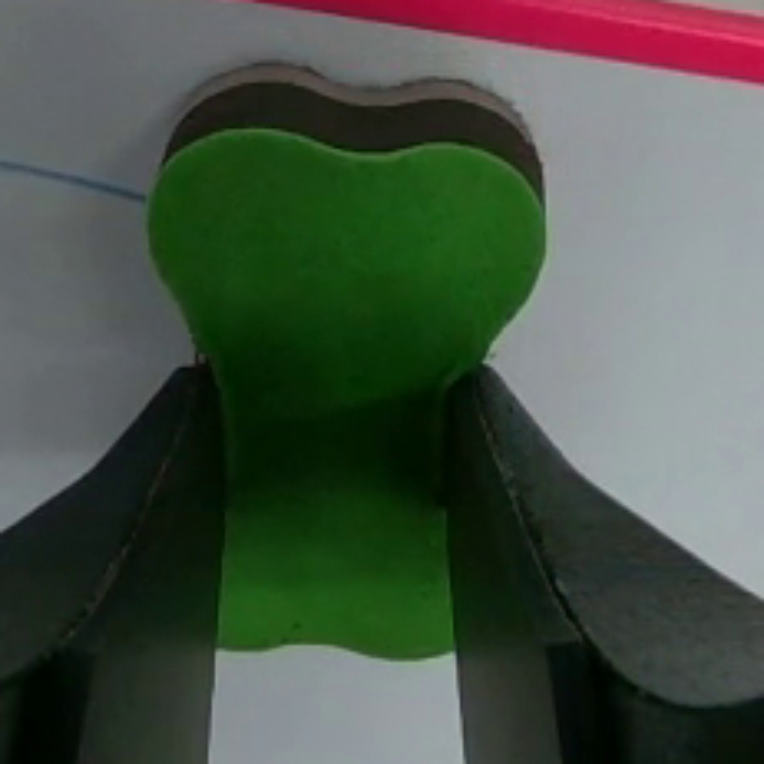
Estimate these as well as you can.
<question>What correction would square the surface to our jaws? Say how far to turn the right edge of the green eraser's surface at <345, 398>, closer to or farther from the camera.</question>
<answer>0°.</answer>
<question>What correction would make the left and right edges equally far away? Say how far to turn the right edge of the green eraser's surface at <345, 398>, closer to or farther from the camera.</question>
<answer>0°.</answer>
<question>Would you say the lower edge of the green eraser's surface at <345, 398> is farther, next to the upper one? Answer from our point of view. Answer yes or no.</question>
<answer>Yes.</answer>
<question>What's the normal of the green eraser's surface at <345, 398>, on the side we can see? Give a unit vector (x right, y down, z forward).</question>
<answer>x=0.02, y=0.55, z=-0.83</answer>
